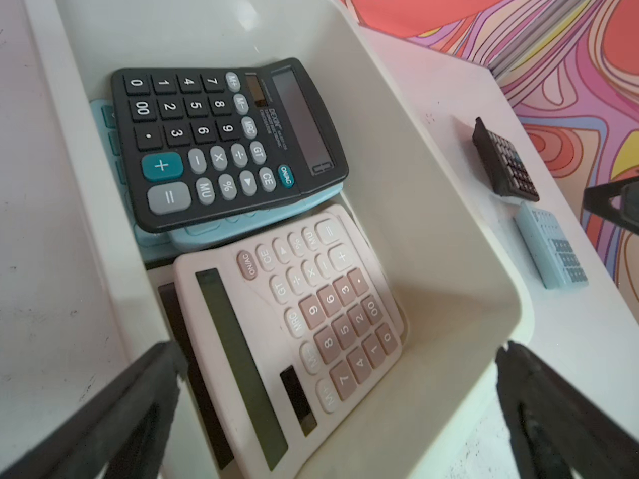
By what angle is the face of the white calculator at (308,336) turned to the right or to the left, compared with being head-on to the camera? to the right by 35°
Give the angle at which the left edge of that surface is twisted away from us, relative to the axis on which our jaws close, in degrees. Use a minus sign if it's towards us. -38
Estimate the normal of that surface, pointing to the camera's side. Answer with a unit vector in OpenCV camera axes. (0.58, -0.39, -0.72)
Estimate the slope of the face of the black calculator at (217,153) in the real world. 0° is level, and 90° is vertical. 5°
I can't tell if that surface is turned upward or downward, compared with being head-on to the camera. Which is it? upward
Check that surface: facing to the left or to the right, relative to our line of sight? to the right
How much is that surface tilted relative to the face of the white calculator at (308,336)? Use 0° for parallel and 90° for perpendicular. 14°
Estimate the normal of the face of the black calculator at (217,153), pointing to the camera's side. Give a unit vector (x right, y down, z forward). (0.38, -0.35, -0.86)
